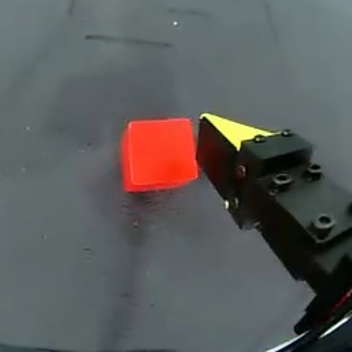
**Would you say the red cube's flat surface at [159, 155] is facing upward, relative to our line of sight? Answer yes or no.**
Yes

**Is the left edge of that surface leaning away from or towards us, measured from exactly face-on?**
Towards us

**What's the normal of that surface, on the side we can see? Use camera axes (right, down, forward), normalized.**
[0.27, -0.18, -0.95]

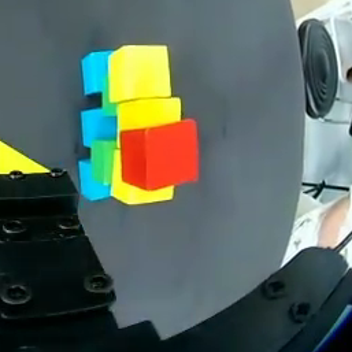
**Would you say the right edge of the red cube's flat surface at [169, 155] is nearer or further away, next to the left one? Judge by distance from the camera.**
Further away

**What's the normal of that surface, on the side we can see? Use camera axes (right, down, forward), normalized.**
[0.50, 0.15, -0.85]

